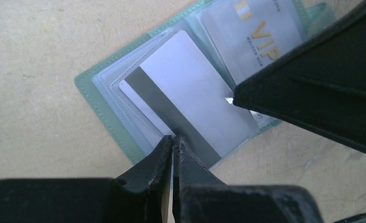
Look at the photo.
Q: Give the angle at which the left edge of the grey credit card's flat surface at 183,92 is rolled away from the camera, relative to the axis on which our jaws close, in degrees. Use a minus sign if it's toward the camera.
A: -3
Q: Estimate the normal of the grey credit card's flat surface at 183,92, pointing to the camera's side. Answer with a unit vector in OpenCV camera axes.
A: (0.06, 0.21, -0.98)
